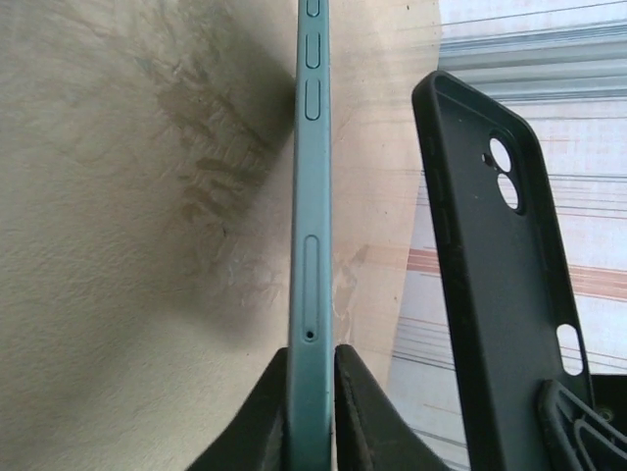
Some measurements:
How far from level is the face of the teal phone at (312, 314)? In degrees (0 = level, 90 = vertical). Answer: 63°
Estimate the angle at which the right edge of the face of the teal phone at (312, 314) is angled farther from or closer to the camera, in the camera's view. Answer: 5° farther
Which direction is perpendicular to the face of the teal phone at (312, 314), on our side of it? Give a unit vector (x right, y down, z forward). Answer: [0.08, -0.30, -0.95]
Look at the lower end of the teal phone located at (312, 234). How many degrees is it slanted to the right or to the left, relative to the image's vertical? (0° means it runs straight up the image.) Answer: 0°
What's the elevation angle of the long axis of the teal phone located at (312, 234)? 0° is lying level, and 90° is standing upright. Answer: 13°
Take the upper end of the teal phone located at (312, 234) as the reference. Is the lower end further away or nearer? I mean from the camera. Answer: nearer
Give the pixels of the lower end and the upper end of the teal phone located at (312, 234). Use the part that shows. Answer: (312, 470) and (312, 0)
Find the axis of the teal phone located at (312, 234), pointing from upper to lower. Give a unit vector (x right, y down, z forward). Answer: [0.00, 0.95, -0.31]
